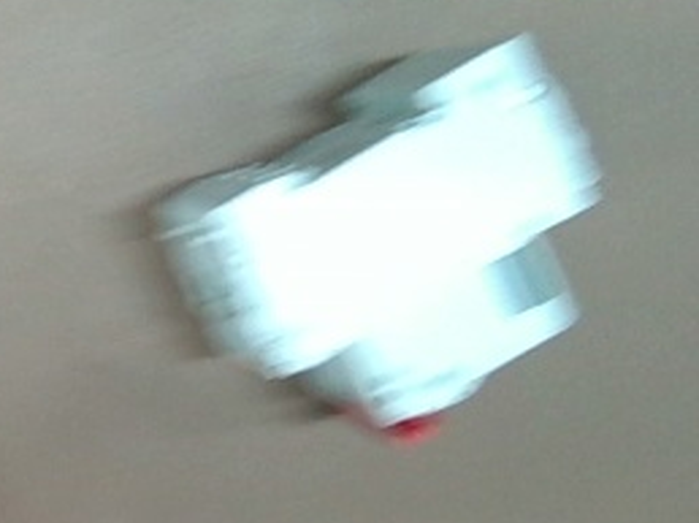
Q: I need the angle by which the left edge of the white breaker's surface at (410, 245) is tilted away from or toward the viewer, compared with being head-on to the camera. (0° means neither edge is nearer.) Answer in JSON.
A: {"direction": "toward", "degrees": 32}
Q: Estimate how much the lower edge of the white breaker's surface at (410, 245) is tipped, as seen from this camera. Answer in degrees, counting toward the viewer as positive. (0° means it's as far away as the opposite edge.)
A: -8
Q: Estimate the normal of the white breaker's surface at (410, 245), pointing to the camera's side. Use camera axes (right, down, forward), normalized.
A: x=0.48, y=0.13, z=-0.87
